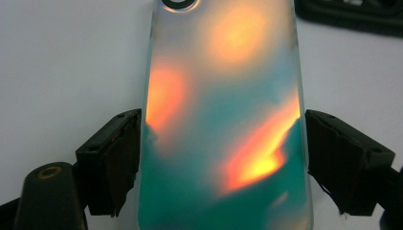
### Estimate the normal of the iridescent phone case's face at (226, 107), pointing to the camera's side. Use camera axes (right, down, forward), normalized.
x=-0.03, y=-0.24, z=-0.97

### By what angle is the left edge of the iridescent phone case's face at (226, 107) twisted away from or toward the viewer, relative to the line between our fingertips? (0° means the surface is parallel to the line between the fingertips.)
Away by 1°.

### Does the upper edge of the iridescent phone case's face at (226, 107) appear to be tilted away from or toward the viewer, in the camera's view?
Away.

